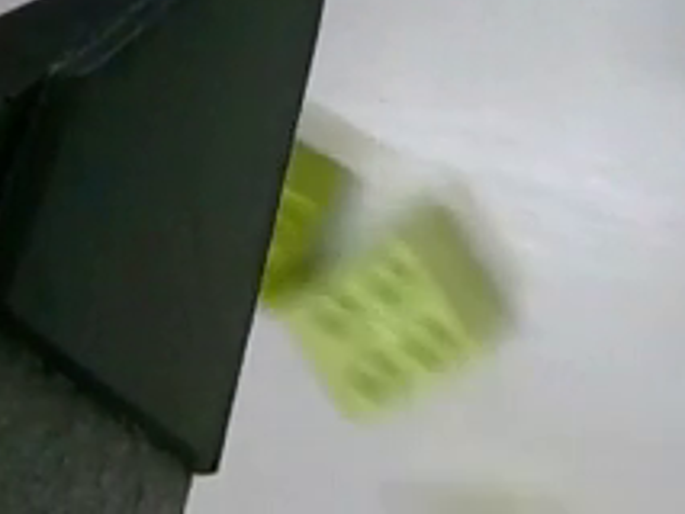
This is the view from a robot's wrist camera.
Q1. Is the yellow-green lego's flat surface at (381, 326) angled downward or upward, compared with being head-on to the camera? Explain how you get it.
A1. Normal (right, down, forward): x=-0.43, y=0.42, z=-0.80
Result: downward

